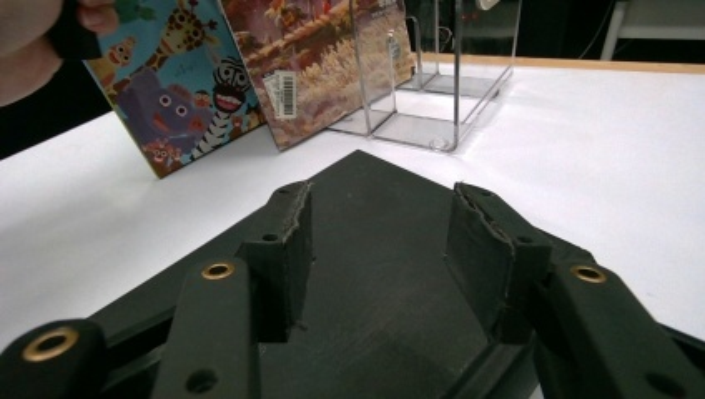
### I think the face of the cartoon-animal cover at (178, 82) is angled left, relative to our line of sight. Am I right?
No

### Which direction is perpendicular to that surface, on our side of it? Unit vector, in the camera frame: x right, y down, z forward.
[0.66, 0.32, -0.68]

